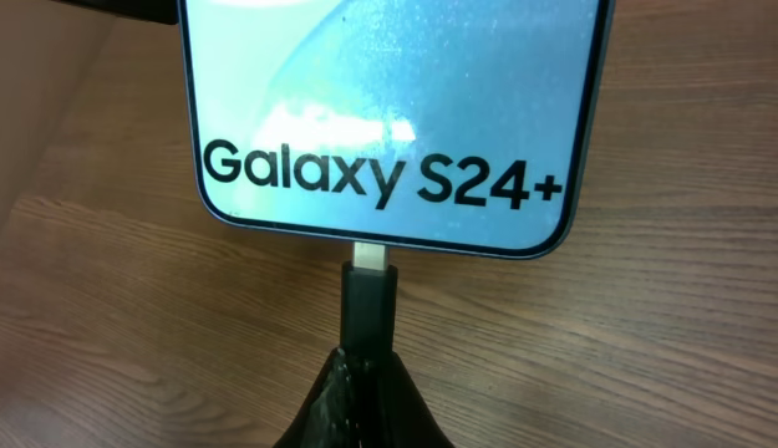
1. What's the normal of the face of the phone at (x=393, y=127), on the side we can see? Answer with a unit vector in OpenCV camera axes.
x=-0.14, y=0.26, z=-0.96
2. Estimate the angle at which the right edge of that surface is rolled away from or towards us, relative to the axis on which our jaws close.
9° towards
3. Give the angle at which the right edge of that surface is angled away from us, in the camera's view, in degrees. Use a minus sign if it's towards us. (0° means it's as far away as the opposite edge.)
-7
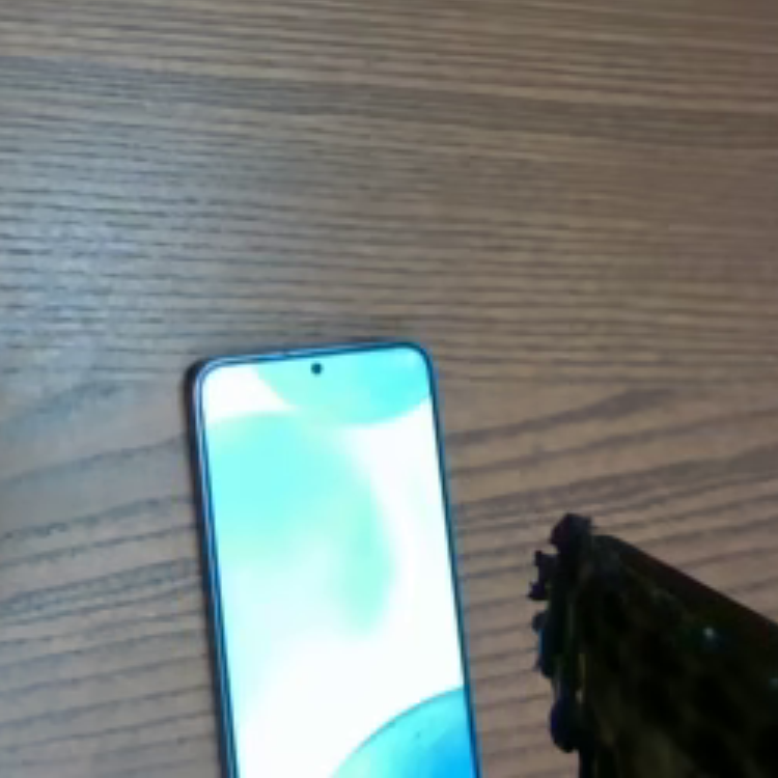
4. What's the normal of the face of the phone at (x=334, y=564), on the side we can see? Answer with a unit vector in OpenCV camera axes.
x=0.48, y=0.05, z=-0.88
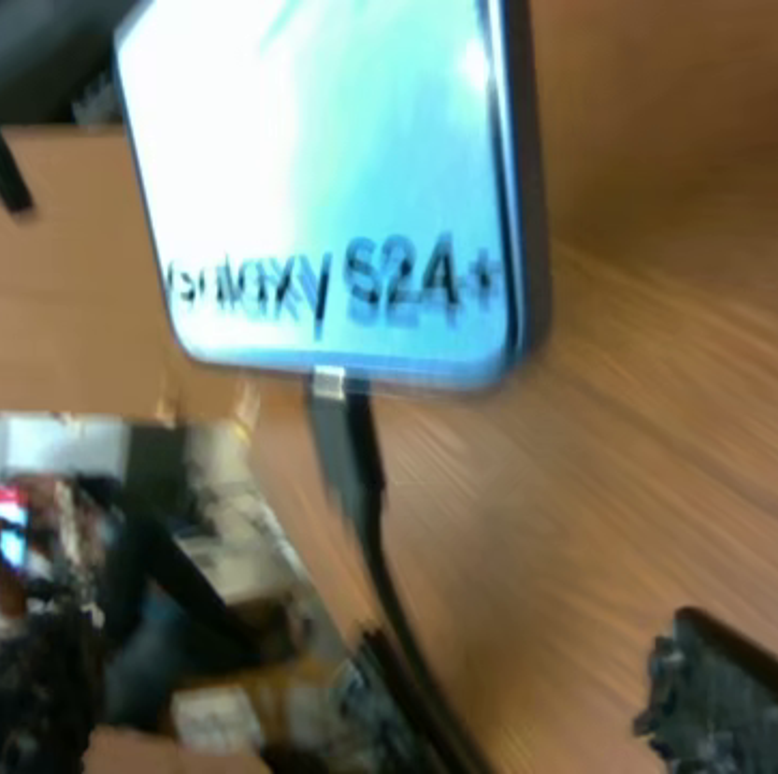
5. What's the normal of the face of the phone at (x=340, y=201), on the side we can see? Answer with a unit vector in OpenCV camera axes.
x=-0.66, y=0.26, z=-0.71
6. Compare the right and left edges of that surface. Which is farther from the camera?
Left
